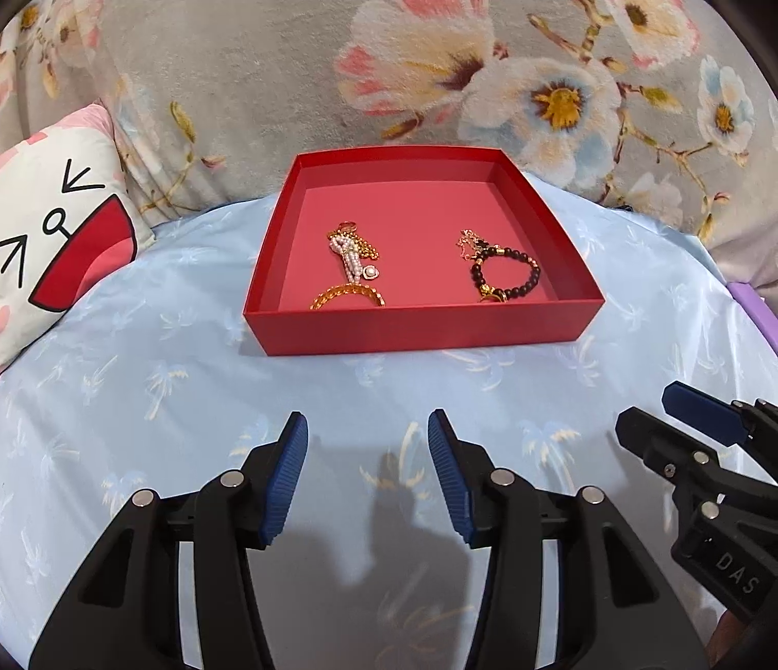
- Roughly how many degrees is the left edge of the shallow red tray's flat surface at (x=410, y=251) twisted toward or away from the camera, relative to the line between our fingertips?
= 5° away
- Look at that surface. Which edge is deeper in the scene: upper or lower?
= upper
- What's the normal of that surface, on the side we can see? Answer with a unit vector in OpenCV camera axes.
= (-0.01, -0.56, -0.83)
